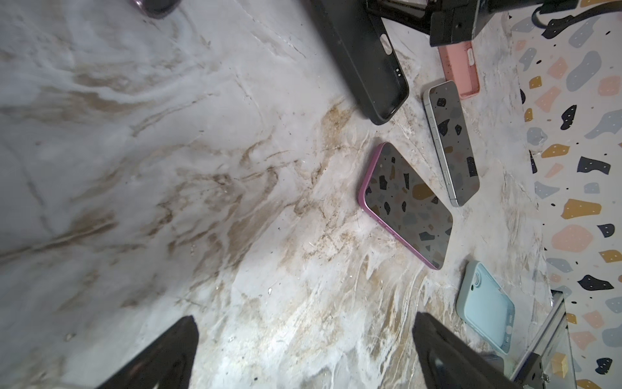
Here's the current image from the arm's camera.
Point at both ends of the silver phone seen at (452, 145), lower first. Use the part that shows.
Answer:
(467, 205) and (438, 84)
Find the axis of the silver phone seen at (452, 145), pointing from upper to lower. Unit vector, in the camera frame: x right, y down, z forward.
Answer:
(0.35, 0.93, 0.12)
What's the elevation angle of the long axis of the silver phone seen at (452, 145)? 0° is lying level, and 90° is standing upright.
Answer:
1°.
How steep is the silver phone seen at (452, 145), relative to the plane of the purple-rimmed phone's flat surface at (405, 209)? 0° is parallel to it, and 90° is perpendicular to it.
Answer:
1°.
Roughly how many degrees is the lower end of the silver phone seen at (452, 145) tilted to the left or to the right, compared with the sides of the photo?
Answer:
To the right by 14°.
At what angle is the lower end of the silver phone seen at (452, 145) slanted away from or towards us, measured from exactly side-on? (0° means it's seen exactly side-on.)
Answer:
Away from us by 7°.
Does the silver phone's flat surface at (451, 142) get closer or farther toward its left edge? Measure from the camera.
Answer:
Closer.
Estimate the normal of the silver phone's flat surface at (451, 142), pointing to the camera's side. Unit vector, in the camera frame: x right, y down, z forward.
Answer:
(0.49, -0.07, -0.87)
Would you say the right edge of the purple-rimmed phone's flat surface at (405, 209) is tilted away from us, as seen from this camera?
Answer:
Yes.
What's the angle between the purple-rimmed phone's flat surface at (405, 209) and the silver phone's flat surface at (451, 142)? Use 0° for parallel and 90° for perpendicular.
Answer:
3°.
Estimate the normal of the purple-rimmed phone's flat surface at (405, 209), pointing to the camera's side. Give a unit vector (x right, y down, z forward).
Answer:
(0.53, -0.08, -0.84)
